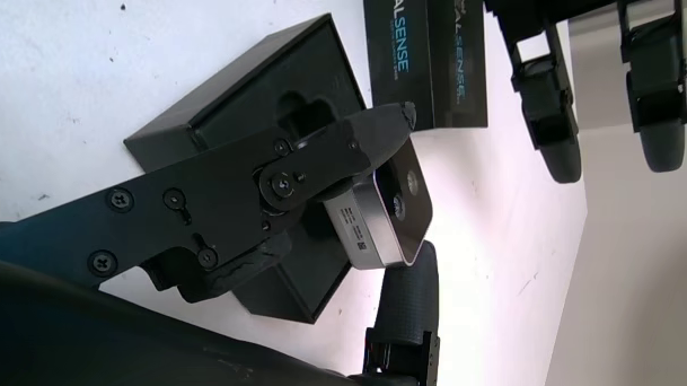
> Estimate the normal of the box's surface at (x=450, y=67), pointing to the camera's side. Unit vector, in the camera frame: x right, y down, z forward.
x=0.78, y=-0.02, z=-0.63
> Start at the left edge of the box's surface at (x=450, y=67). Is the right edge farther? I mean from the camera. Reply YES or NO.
YES
